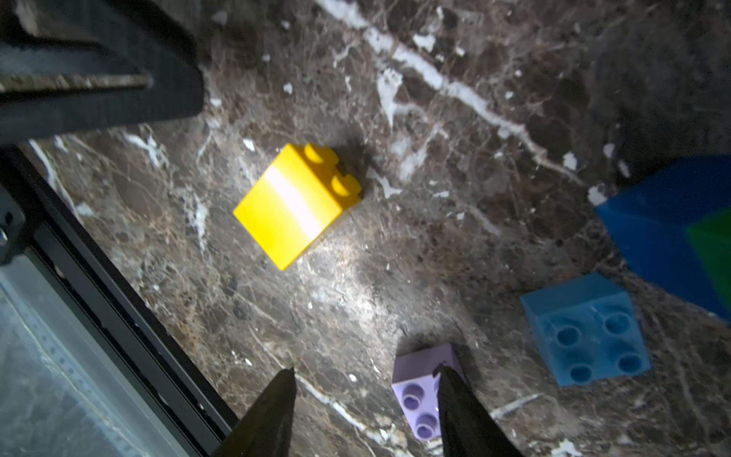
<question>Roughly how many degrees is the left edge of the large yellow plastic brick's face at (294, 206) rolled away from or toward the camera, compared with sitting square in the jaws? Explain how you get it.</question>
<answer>Normal (right, down, forward): (-0.21, 0.22, -0.95)
Line between the fingertips: (1.00, 0.01, 0.01)
Result: 13 degrees away</answer>
